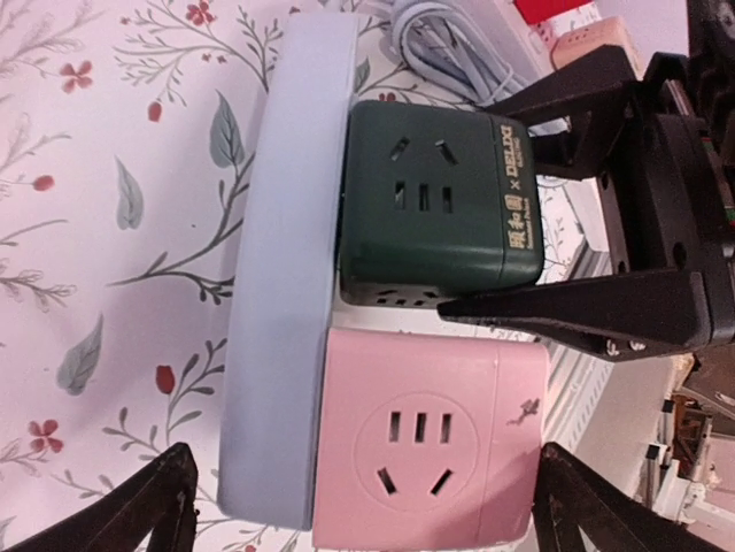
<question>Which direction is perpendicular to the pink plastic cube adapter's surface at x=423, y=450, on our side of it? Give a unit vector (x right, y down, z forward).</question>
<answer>(0.07, -0.20, -0.98)</answer>
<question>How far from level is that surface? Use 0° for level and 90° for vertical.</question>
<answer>33 degrees.</answer>
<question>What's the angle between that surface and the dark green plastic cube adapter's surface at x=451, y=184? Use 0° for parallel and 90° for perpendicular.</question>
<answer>3 degrees.</answer>
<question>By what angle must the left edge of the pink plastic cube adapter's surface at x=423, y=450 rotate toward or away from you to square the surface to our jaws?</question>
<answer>Turn it away from me by 4 degrees.</answer>
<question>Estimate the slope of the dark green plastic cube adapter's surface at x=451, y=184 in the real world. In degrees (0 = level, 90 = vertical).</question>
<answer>35 degrees.</answer>
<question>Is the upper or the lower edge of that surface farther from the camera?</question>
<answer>The upper edge.</answer>
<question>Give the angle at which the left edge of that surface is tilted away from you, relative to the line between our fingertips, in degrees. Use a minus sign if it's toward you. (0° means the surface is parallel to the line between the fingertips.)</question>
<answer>-3</answer>
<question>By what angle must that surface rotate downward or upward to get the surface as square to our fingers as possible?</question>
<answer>Turn it downward by 39 degrees.</answer>
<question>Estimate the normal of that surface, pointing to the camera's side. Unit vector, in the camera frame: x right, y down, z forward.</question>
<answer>(0.05, -0.24, -0.97)</answer>
